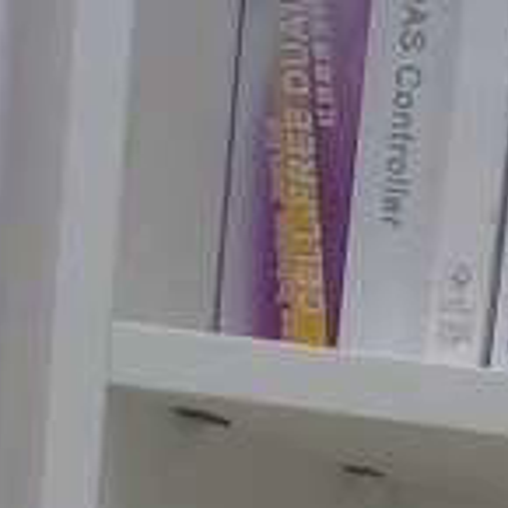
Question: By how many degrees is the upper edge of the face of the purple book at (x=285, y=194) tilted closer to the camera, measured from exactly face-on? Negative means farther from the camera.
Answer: -17

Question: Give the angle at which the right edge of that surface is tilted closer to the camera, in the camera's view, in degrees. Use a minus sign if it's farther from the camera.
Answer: 24

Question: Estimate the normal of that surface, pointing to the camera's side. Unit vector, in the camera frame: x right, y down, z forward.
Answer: [-0.42, -0.23, -0.88]

